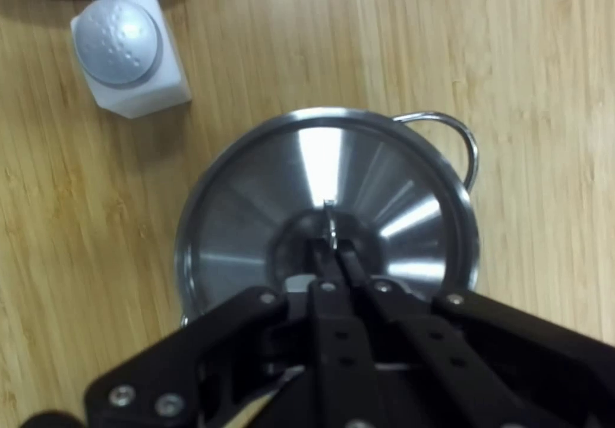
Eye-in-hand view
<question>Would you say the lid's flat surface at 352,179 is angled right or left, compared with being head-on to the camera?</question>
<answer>right</answer>
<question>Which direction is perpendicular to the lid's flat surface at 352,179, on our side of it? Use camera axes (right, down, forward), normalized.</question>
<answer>x=0.08, y=0.09, z=-0.99</answer>
